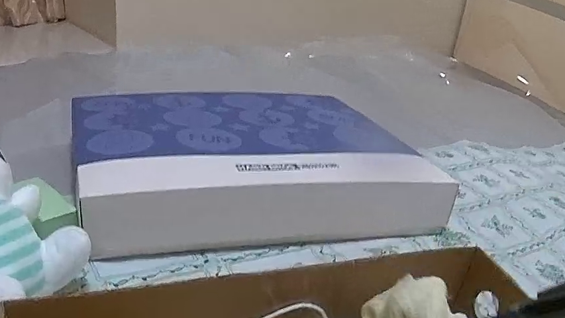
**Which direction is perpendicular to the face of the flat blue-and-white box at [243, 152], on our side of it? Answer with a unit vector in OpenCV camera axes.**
x=0.14, y=-0.92, z=-0.38

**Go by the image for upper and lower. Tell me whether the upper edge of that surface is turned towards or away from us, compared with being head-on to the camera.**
Away

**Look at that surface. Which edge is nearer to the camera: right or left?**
Left

